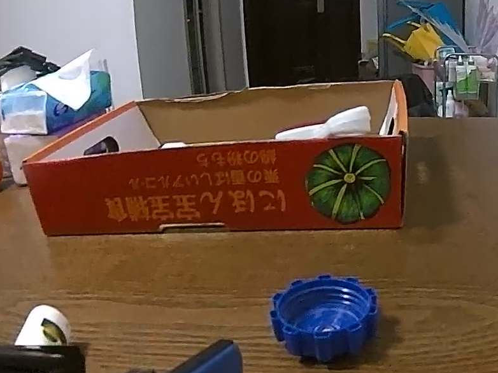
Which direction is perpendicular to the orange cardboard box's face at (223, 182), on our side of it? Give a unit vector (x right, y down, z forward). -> x=-0.25, y=0.43, z=-0.87
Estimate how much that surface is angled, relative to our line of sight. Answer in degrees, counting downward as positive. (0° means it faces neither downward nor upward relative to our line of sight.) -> 26
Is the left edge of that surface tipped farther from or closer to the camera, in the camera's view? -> farther
